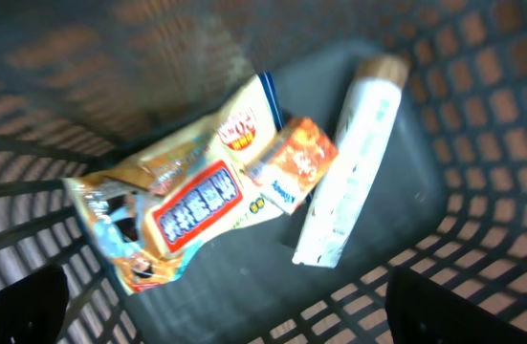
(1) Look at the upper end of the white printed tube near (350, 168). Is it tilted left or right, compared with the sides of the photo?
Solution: Right
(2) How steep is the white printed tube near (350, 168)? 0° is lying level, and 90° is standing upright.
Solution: 1°
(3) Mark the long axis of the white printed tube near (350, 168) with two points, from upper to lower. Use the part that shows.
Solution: (389, 55) and (313, 271)
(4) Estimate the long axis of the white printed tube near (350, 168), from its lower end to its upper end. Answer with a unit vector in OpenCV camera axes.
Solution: x=0.32, y=-0.95, z=0.02
